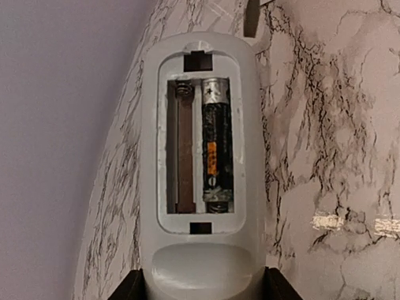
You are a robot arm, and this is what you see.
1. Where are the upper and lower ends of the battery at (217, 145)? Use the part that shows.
(215, 78) and (219, 212)
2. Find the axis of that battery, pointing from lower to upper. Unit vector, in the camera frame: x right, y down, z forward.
(-0.02, -0.99, 0.15)
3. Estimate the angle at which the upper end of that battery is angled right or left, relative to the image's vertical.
Left by 2°.
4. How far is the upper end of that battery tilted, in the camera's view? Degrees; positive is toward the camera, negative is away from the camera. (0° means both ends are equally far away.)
-10
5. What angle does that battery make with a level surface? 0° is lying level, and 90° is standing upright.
13°.
